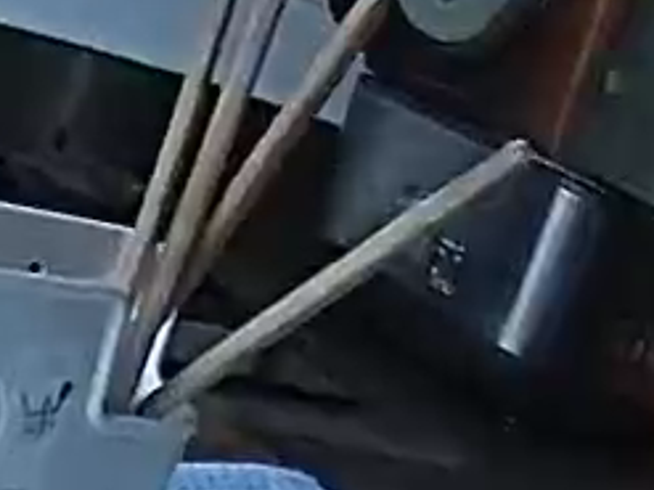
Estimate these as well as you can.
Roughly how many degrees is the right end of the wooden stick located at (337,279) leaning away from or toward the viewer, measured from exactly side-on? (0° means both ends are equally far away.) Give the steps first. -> Ends: right (527,145); left (144,414)
Axis, left to right (right, down, forward): x=0.80, y=-0.56, z=-0.21
Result: 13 deg toward
